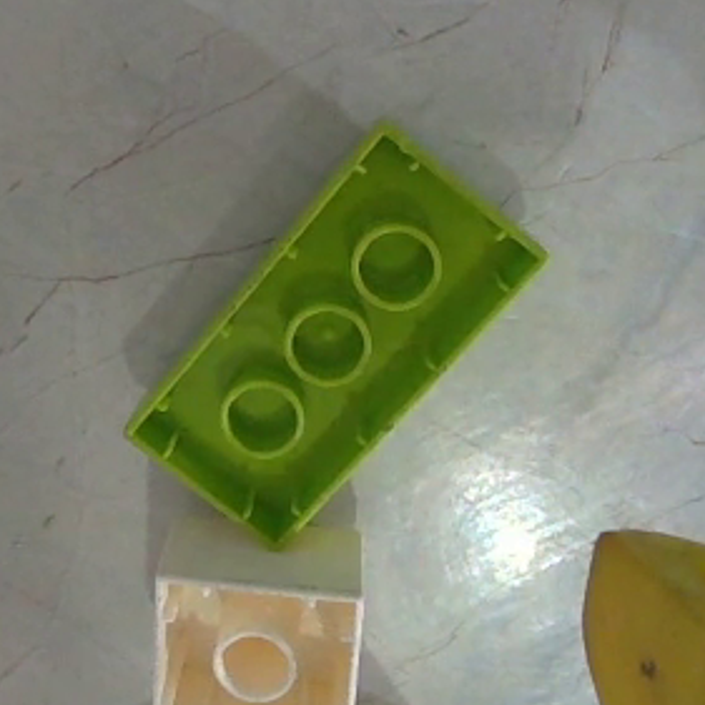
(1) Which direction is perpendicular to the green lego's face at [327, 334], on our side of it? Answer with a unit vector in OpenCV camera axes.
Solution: x=0.00, y=0.37, z=-0.93
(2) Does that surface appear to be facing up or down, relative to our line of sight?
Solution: down
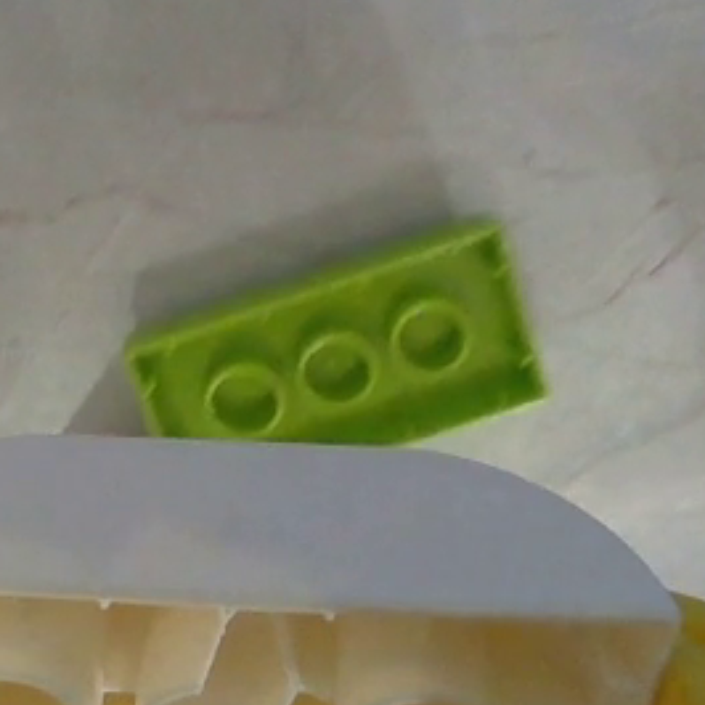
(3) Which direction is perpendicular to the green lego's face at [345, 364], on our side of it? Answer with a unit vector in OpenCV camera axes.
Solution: x=0.16, y=0.34, z=-0.92
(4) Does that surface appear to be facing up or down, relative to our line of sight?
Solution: down
